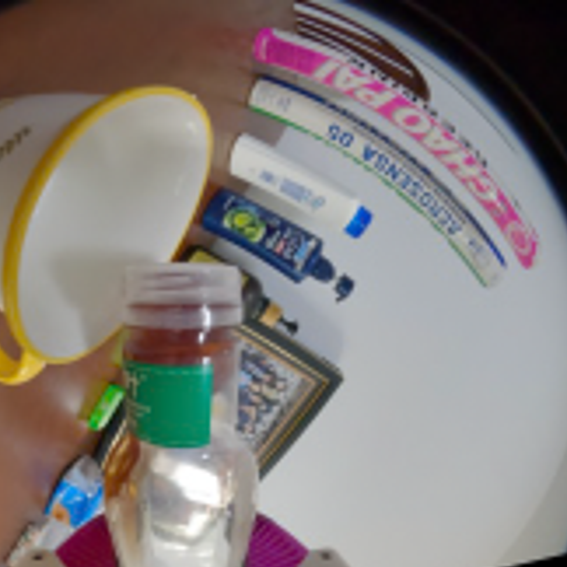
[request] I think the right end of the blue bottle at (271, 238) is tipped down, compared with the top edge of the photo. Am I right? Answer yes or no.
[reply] Yes
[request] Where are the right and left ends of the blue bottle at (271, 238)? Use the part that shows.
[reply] (332, 277) and (208, 205)
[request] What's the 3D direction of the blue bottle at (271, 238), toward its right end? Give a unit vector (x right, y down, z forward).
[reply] [0.85, 0.53, 0.06]
